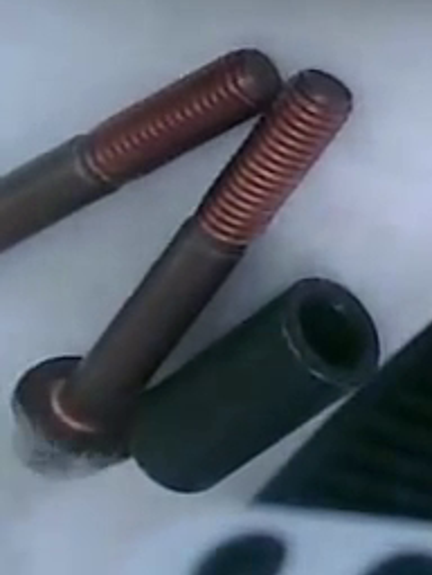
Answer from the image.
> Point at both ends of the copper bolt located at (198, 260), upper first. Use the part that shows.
(340, 83) and (36, 469)
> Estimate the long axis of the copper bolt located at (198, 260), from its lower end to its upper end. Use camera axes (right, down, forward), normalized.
x=0.47, y=-0.67, z=-0.58
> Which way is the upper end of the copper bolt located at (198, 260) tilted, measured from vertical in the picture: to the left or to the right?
Right.
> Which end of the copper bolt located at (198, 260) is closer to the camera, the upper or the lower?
Upper.
